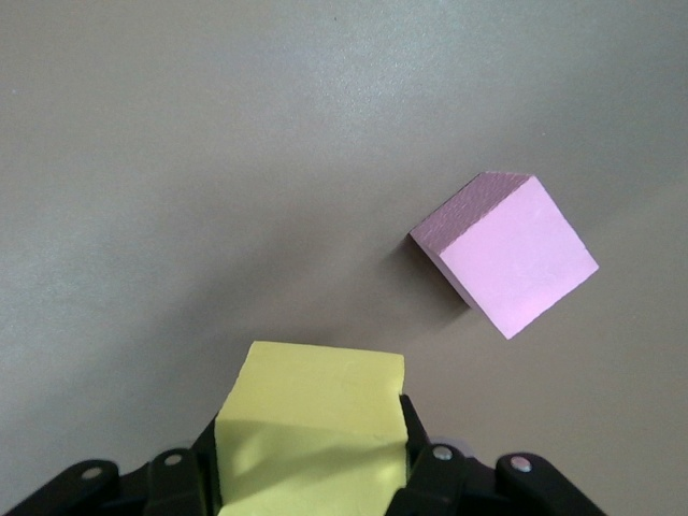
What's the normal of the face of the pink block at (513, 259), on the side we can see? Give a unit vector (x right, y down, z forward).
x=0.09, y=0.24, z=-0.97

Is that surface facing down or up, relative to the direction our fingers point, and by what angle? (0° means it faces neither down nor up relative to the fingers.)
8 deg down

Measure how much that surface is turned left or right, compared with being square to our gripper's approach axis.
5 deg right

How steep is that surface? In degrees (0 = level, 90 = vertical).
1 deg

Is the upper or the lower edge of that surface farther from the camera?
lower

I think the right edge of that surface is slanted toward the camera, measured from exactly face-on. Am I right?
nope

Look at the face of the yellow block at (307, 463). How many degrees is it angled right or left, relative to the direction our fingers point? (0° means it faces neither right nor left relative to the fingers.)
3 deg left

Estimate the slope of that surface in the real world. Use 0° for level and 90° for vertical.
9 deg

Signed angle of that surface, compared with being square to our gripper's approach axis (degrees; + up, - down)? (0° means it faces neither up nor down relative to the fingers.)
-2

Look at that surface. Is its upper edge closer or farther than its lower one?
closer

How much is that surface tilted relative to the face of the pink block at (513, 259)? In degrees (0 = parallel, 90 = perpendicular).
9 deg

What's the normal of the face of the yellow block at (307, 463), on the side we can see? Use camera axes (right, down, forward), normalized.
x=-0.05, y=0.15, z=-0.99

